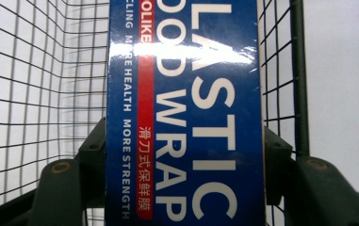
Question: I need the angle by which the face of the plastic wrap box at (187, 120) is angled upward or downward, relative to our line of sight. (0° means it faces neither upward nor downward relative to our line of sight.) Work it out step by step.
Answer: Normal (right, down, forward): (0.08, -0.05, -1.00)
Result: up by 1 degree

